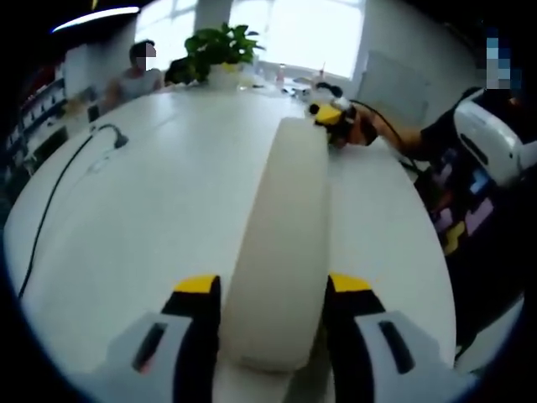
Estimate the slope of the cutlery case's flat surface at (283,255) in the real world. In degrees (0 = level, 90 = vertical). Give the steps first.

Normal (right, down, forward): [-0.01, -0.61, -0.80]
Up: [0.10, -0.71, -0.70]
Result: 10°.

